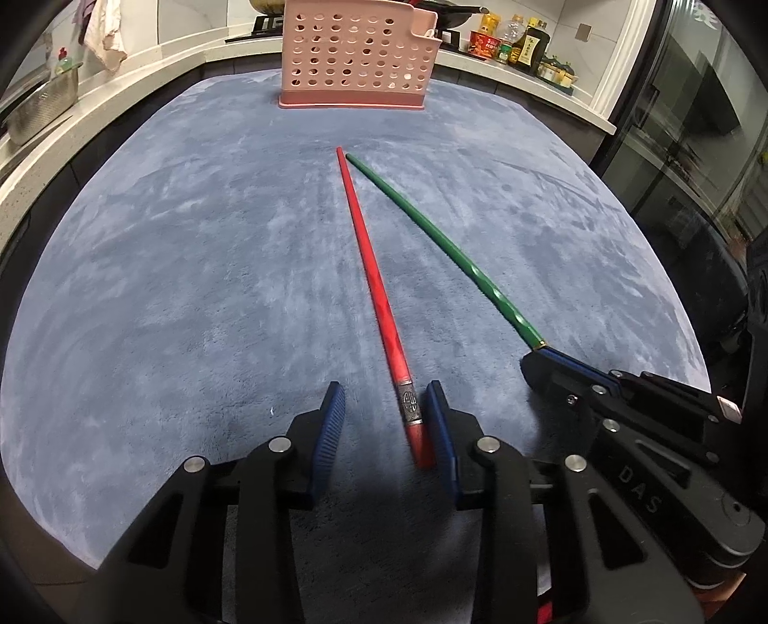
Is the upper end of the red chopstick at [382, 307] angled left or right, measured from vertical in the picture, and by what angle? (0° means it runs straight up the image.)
15° left
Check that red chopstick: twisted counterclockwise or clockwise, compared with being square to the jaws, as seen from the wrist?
counterclockwise
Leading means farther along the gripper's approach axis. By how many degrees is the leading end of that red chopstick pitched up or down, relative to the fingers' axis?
45° up
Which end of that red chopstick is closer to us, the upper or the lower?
the lower end
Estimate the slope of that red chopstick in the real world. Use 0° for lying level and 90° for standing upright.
0°
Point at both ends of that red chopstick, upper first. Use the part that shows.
[338, 147] and [426, 468]
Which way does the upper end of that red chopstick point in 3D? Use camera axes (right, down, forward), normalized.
x=-0.23, y=-0.85, z=0.48
